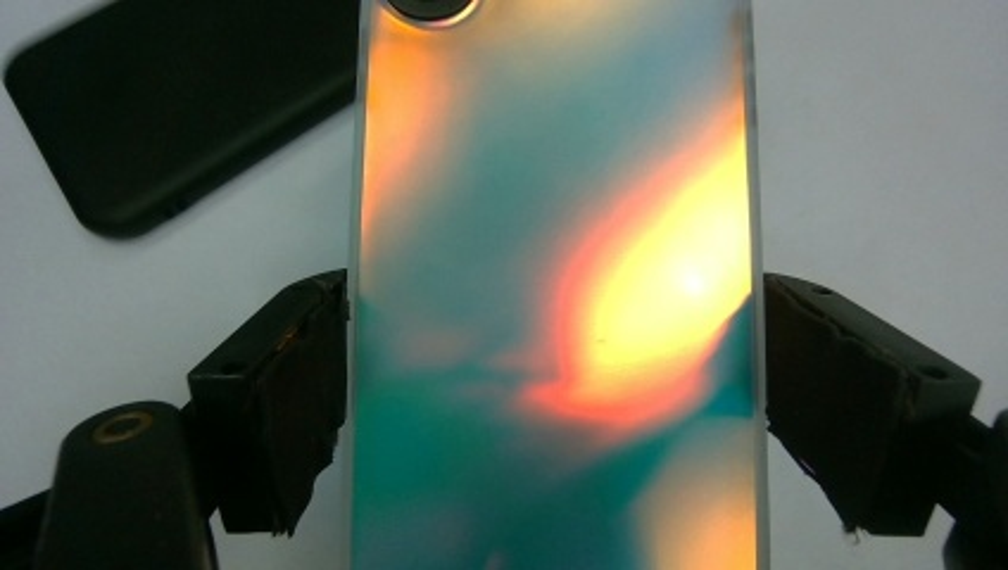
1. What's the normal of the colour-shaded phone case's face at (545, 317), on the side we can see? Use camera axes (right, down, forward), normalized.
[0.00, -0.05, -1.00]
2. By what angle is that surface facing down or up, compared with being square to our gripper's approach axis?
up by 20 degrees
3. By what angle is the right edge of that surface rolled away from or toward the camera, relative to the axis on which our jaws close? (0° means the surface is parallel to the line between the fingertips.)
0 degrees
